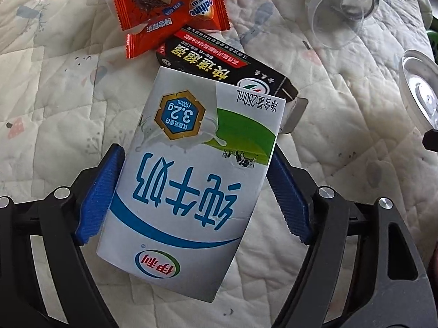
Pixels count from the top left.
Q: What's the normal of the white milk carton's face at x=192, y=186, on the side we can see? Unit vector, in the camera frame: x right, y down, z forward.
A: x=0.00, y=-0.05, z=-1.00
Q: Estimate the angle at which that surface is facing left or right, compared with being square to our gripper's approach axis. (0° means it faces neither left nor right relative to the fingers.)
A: Left by 9°
